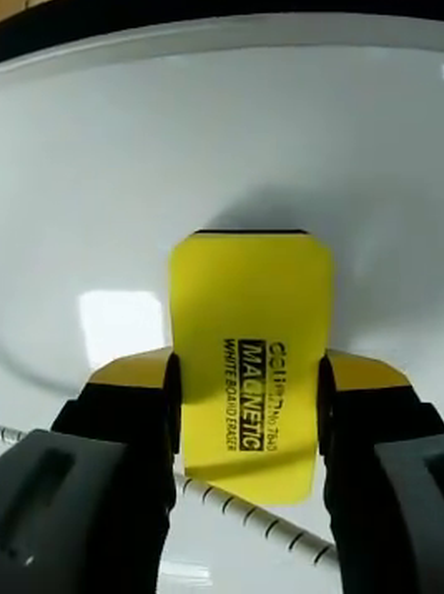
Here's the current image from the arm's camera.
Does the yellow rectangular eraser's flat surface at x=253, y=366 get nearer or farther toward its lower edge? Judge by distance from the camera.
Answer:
Farther
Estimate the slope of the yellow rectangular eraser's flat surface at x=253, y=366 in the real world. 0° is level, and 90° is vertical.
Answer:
2°
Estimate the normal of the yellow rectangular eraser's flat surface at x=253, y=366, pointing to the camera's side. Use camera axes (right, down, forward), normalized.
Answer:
(-0.12, 0.24, -0.96)
